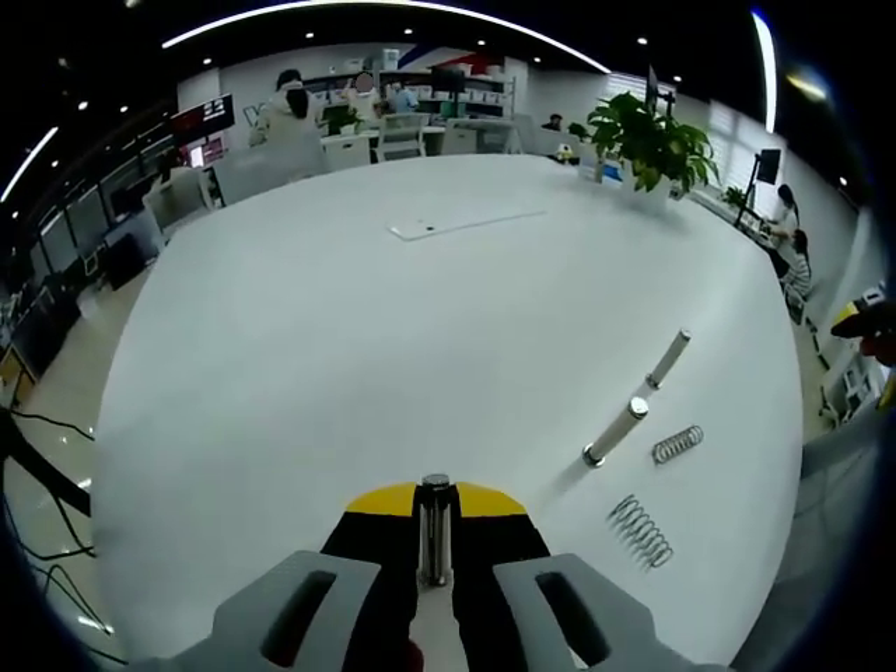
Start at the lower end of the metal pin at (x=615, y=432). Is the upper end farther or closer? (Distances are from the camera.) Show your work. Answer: Ends: upper (x=644, y=400); lower (x=586, y=463)
Axis, lower to upper (right, down, forward): (0.04, -0.73, -0.69)
Result: closer
